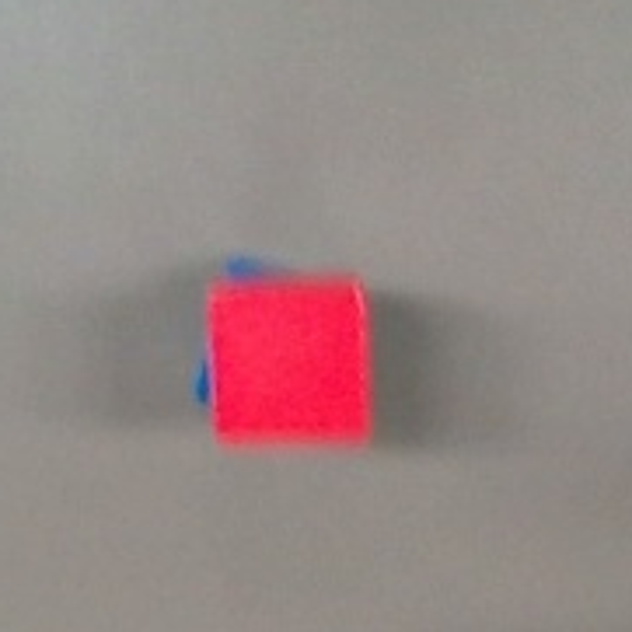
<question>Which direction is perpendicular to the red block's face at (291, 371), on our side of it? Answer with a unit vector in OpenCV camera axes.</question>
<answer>x=-0.05, y=0.03, z=-1.00</answer>
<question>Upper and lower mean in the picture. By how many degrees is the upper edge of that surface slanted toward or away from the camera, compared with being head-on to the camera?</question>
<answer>4 deg toward</answer>
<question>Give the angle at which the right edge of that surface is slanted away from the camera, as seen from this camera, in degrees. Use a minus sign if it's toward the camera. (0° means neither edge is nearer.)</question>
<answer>-4</answer>
